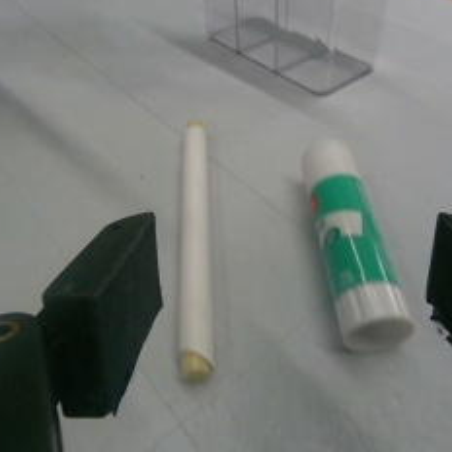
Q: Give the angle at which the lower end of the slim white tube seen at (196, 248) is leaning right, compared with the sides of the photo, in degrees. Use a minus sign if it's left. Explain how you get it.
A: Ends: lower (197, 381); upper (195, 121)
Result: 0
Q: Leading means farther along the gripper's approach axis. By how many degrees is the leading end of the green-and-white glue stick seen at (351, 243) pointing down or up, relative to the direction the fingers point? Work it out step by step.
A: Ends: upper (323, 142); lower (380, 349)
Axis, lower to upper (right, down, forward): (-0.02, -0.75, 0.66)
Fingers: (0.06, -0.31, 0.95)
Result: Up by 31°.
